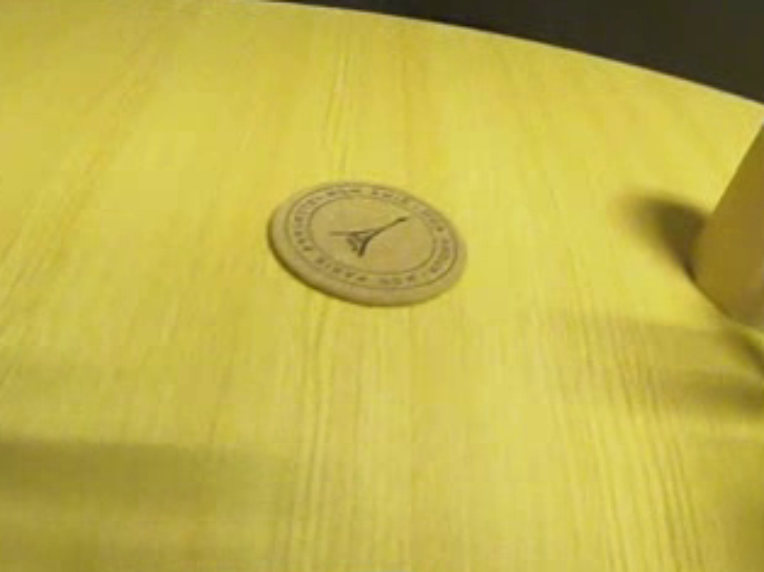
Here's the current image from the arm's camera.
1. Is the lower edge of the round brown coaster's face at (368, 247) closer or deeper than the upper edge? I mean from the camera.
closer
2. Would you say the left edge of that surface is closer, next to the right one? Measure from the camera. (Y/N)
Y
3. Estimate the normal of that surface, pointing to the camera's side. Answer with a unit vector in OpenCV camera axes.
(0.21, -0.74, -0.64)
